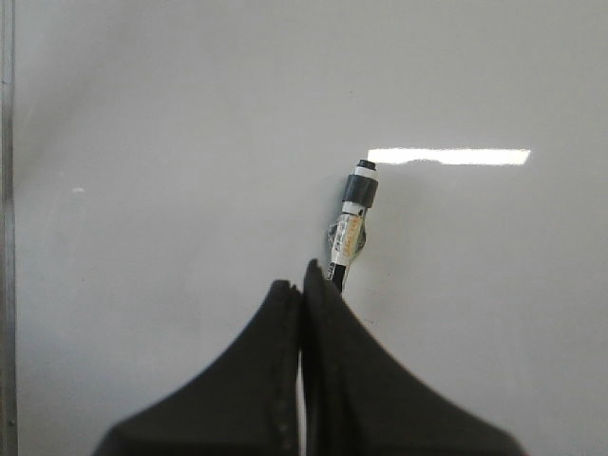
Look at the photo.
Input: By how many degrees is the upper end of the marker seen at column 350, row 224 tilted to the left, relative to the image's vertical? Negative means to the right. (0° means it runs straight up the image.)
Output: -15
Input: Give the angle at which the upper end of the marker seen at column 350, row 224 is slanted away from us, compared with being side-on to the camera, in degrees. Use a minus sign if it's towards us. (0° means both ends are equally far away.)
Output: -5
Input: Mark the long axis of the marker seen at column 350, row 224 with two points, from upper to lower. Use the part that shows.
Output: column 368, row 160 and column 333, row 288
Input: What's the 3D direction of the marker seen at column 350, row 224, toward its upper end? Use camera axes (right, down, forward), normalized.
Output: (0.26, -0.96, -0.12)
